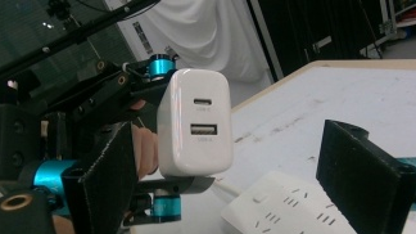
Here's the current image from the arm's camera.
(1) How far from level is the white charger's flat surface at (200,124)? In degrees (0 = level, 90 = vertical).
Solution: 65°
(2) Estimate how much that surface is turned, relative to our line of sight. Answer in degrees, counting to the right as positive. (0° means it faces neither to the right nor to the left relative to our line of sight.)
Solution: 15
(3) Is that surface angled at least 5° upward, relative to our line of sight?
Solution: yes
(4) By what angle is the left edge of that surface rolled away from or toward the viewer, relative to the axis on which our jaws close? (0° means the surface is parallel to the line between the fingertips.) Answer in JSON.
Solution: {"direction": "toward", "degrees": 15}
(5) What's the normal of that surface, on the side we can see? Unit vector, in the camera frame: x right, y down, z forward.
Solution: x=0.27, y=-0.29, z=-0.92
